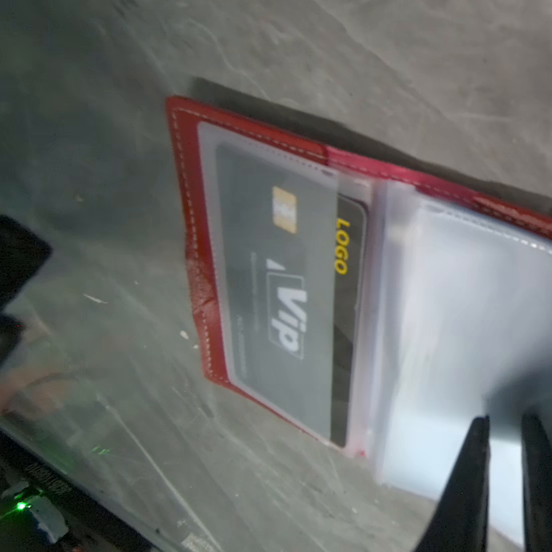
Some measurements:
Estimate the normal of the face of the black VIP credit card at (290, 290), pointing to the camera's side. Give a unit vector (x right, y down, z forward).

(-0.76, 0.32, -0.56)

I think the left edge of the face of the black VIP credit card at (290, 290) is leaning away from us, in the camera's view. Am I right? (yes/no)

yes

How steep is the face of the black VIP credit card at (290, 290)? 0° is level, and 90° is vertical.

2 degrees

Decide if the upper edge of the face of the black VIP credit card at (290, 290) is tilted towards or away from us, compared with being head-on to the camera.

towards us

